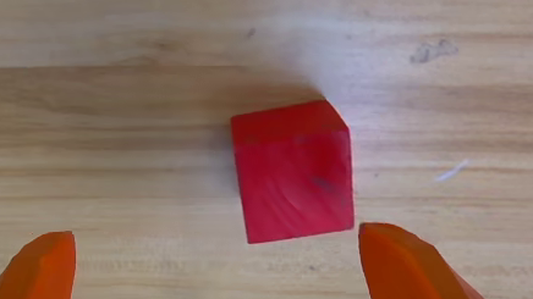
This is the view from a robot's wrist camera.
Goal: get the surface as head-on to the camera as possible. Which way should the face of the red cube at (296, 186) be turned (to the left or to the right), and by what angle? Turn it 8 degrees left.
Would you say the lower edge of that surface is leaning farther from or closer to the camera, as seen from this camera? Farther.
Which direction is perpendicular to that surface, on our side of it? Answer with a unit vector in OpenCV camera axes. (0.08, 0.29, -0.95)
